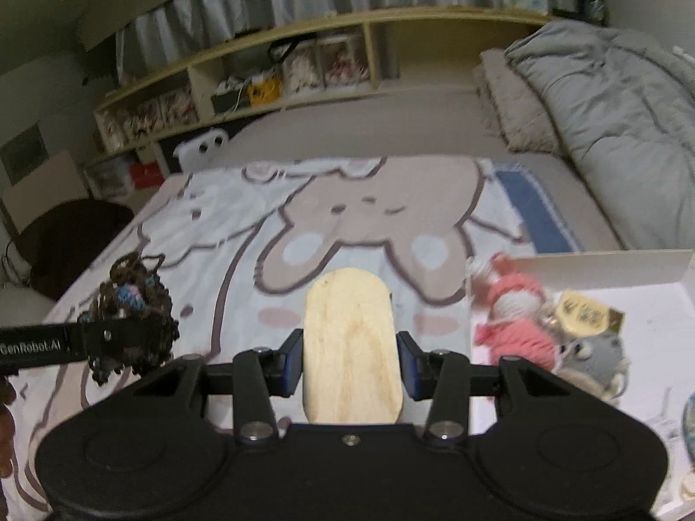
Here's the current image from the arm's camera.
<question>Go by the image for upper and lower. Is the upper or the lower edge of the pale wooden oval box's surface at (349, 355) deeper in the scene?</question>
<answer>the upper edge</answer>
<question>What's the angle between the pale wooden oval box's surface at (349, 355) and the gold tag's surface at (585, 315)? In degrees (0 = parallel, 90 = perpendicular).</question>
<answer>14°</answer>
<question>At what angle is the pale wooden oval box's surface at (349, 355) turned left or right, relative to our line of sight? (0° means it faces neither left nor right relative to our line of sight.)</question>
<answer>3° left</answer>
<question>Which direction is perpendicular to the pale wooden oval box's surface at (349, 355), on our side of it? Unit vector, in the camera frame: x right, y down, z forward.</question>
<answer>x=-0.05, y=-0.67, z=-0.74</answer>
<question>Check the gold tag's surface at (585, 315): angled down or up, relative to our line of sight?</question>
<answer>up</answer>
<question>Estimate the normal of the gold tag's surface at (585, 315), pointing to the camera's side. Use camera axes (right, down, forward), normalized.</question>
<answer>x=-0.22, y=-0.77, z=-0.60</answer>
